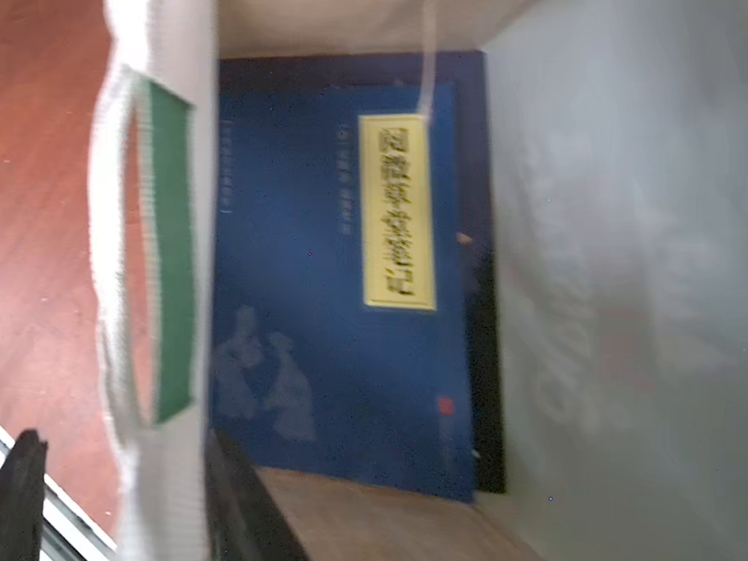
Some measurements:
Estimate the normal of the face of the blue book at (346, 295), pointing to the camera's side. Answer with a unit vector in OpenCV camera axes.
(0.26, 0.06, -0.96)
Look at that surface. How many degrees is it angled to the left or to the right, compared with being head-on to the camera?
To the right by 12°.
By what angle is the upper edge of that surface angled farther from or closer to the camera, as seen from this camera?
Closer to the camera by 5°.
